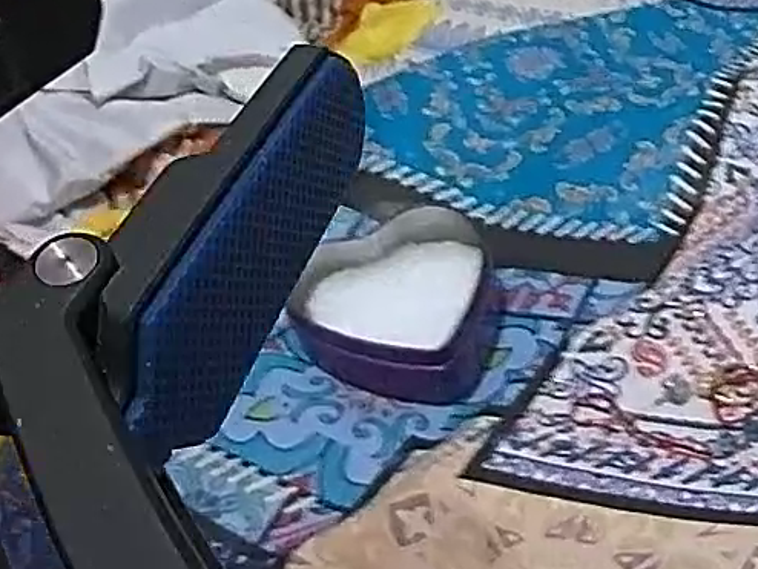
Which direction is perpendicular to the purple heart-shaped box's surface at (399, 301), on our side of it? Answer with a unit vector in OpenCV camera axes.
[-0.25, -0.72, -0.64]
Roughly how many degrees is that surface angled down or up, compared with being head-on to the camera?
Up by 47°
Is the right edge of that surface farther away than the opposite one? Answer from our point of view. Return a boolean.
False
